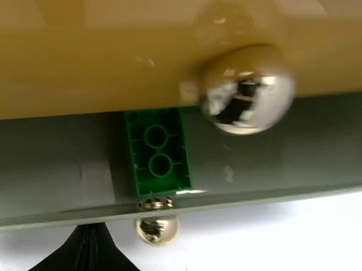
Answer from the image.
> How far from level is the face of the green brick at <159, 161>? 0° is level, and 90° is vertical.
9 degrees
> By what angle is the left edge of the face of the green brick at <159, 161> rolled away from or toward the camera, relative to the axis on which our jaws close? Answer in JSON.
{"direction": "away", "degrees": 1}
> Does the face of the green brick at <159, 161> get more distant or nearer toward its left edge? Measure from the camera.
nearer
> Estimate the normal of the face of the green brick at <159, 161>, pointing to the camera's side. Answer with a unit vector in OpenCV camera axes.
x=0.22, y=-0.15, z=-0.96
